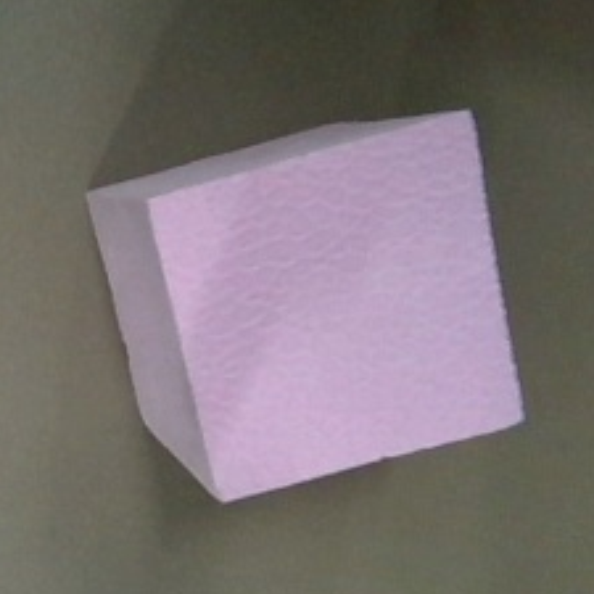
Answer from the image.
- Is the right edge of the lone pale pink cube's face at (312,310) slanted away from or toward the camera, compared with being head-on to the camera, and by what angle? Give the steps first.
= Normal (right, down, forward): (0.33, 0.11, -0.94)
Result: away from the camera by 20 degrees
